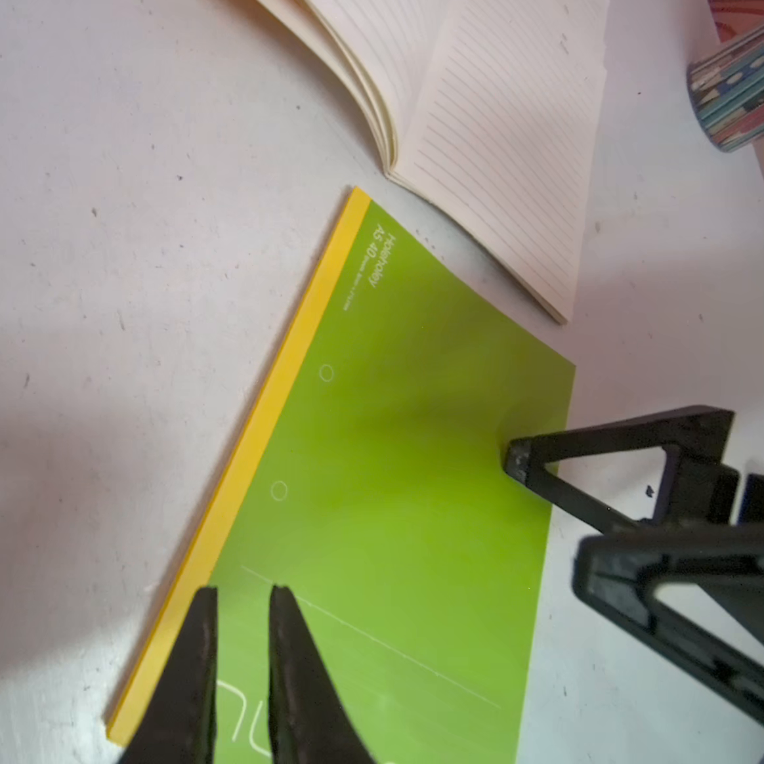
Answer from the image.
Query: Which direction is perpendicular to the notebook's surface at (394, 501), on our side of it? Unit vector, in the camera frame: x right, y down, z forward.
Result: x=0.66, y=-0.12, z=-0.74
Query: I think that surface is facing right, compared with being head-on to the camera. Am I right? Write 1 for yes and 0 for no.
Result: 1
